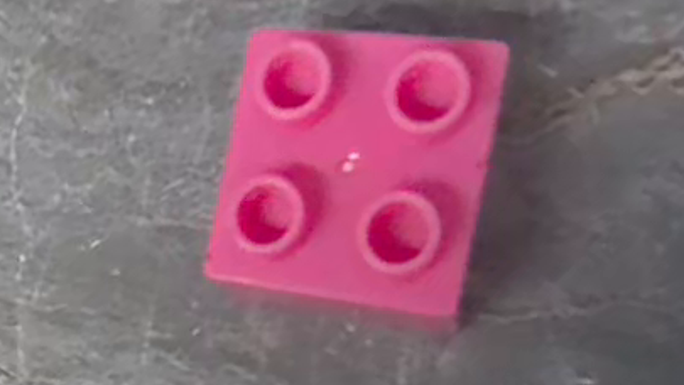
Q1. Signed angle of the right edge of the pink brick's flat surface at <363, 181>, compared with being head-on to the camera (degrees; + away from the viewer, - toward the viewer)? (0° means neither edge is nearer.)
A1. -5

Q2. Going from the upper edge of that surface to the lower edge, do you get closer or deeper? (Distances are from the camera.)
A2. closer

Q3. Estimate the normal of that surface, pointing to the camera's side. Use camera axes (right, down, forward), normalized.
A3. [-0.10, -0.25, -0.96]

